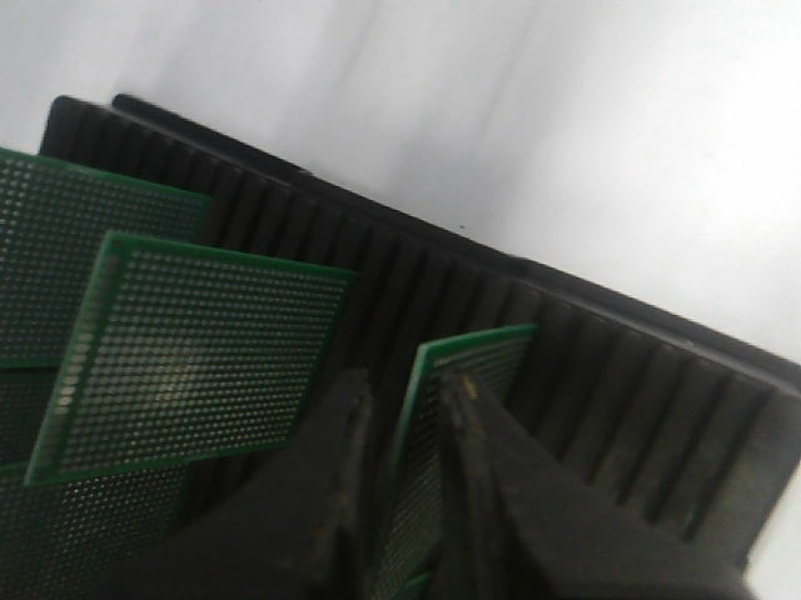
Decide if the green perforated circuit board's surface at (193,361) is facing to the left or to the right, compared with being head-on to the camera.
right
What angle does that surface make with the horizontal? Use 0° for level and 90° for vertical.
67°
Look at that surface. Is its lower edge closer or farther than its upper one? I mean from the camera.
farther
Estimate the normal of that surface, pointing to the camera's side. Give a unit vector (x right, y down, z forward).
(0.72, 0.35, -0.60)
